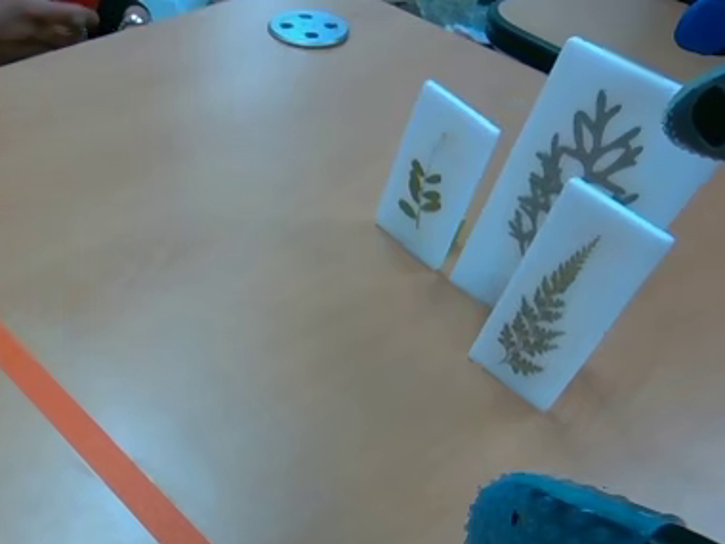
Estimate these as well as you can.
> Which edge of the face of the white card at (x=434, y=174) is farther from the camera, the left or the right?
the left edge
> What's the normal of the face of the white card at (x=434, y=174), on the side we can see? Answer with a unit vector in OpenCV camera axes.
x=-0.68, y=0.15, z=-0.71
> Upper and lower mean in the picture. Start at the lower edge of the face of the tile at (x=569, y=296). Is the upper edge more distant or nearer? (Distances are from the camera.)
nearer
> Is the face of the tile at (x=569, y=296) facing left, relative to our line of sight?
yes
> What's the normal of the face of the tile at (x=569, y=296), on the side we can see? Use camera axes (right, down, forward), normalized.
x=-0.66, y=0.19, z=-0.73
